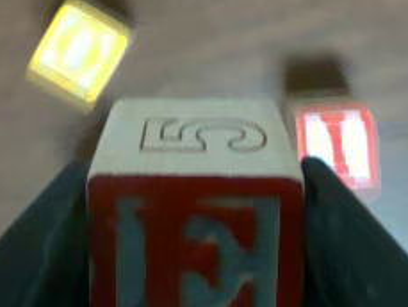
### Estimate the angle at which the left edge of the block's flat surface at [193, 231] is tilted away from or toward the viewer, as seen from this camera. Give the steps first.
Normal (right, down, forward): x=0.01, y=0.32, z=-0.95
Result: away by 1°

